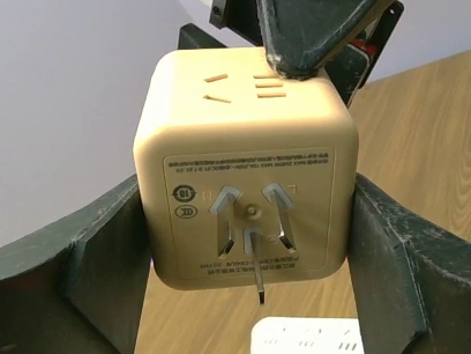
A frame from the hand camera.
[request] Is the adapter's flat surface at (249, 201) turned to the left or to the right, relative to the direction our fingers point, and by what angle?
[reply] 7° right
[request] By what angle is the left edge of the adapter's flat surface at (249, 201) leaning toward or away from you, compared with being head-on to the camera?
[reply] 5° toward
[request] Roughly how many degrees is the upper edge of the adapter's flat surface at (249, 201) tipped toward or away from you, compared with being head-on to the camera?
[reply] 34° toward
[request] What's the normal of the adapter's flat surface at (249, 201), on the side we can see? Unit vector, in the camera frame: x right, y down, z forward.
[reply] x=0.04, y=0.51, z=-0.86
